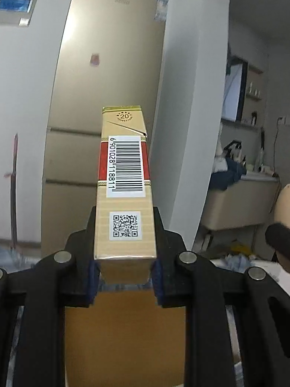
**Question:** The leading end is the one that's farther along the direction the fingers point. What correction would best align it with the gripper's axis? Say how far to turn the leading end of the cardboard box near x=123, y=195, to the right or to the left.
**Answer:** 0°

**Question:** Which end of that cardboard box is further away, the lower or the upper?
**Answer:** Upper

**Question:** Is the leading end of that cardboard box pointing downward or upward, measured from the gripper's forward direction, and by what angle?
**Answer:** Up by 32°

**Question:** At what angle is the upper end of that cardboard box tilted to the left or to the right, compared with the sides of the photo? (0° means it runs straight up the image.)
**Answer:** 0°

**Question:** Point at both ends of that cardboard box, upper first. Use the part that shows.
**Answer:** x=123, y=106 and x=123, y=283

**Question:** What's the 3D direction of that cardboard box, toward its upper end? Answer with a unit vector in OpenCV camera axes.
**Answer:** x=-0.06, y=-0.84, z=0.54

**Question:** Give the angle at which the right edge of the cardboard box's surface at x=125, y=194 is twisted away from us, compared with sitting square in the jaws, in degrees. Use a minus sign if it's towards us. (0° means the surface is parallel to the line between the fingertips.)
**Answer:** -4

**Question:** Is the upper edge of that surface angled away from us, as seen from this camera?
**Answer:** Yes

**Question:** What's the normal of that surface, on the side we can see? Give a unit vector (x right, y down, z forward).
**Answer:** x=0.01, y=-0.54, z=-0.84

